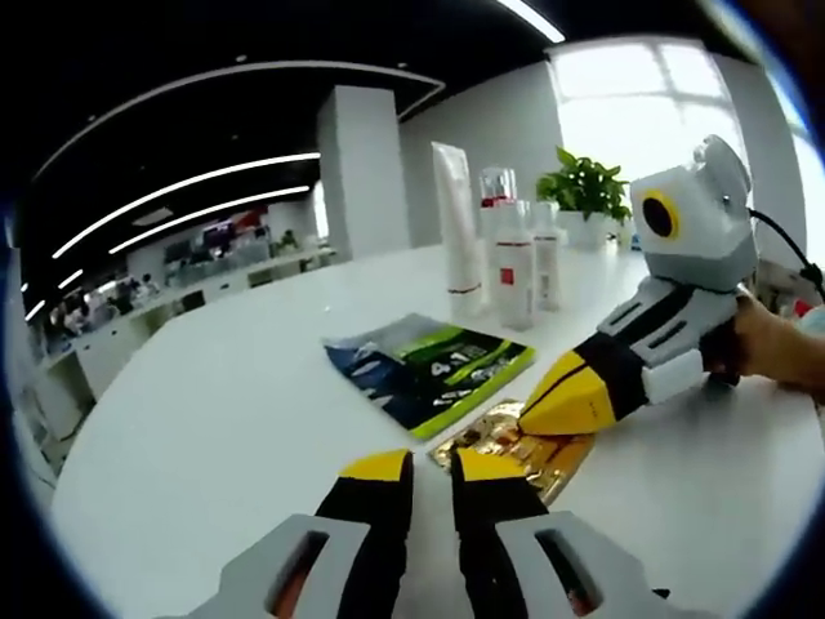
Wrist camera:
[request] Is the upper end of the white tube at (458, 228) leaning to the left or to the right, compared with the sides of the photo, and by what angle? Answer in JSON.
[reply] {"direction": "left", "degrees": 7}
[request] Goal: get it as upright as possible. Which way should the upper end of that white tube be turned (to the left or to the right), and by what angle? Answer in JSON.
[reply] {"turn": "right", "degrees": 1}
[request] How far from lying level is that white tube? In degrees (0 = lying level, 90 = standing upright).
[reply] 89 deg.
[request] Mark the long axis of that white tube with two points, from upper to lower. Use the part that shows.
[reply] (446, 140) and (467, 317)
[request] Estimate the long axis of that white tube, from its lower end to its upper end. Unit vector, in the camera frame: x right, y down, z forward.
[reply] [-0.14, -0.94, -0.30]
